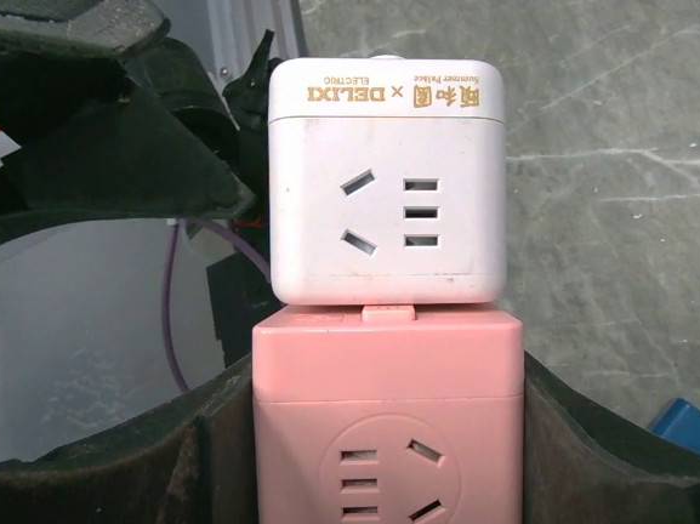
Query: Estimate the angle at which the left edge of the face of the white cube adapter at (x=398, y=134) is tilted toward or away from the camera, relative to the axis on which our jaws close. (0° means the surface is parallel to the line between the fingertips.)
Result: Toward the camera by 3 degrees
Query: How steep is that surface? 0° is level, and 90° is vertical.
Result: 29 degrees
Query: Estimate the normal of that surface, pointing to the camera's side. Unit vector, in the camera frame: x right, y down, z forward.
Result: (-0.08, -0.04, -1.00)
